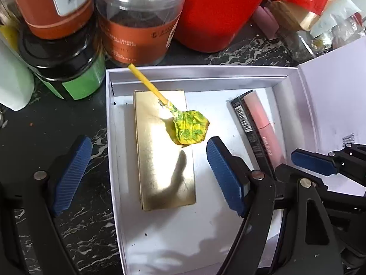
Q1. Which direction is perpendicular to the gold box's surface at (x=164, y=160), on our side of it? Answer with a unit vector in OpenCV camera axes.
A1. [0.29, -0.12, -0.95]

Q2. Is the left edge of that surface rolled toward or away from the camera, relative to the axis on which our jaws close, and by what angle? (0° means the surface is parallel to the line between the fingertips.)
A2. 5 deg toward.

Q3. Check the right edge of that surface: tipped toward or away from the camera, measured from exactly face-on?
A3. Away.

